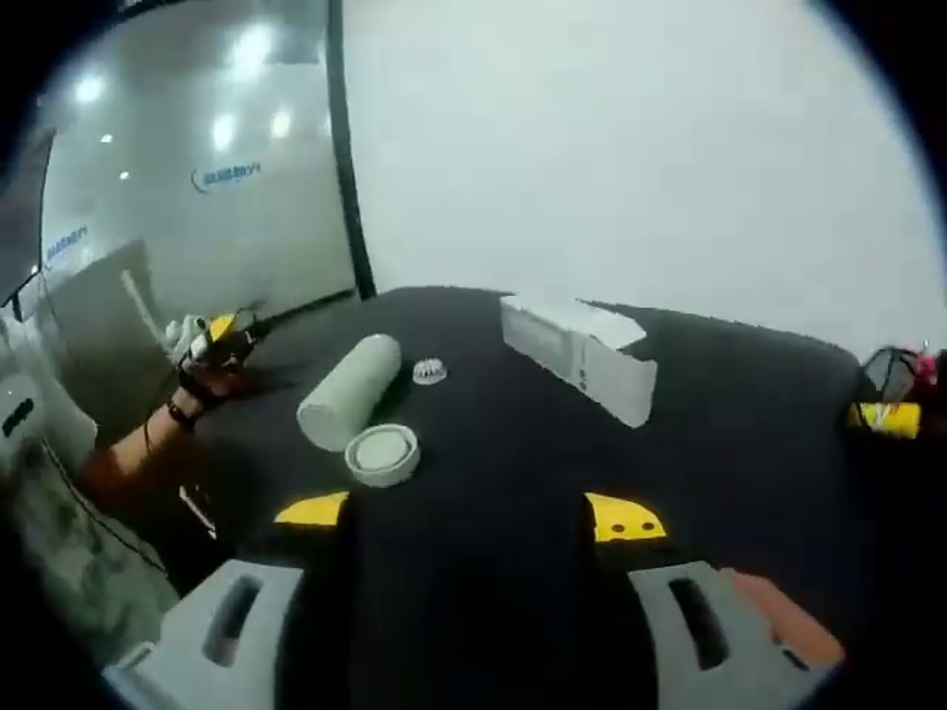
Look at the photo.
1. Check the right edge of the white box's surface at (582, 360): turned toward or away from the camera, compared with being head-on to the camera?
Toward
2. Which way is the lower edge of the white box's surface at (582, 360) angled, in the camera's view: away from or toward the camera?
Away
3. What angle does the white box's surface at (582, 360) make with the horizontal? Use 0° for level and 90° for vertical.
88°
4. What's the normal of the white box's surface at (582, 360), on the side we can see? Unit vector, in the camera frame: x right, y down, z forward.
(-0.91, 0.29, -0.30)
